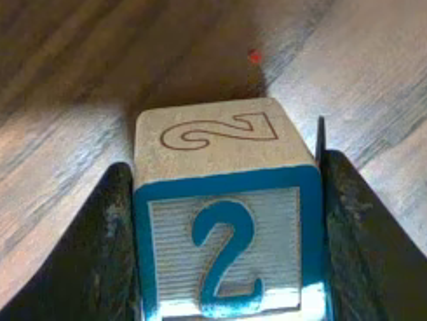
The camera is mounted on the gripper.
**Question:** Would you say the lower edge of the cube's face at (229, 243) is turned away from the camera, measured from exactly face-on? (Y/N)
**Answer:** Y

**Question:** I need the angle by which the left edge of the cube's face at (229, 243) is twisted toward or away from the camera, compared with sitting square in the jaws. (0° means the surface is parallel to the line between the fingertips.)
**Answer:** Toward the camera by 4 degrees.

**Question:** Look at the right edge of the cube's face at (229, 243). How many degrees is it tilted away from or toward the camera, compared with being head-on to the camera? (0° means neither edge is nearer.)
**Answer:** Away from the camera by 5 degrees.

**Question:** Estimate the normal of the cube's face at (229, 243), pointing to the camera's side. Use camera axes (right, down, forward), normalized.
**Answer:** x=0.06, y=0.34, z=-0.94

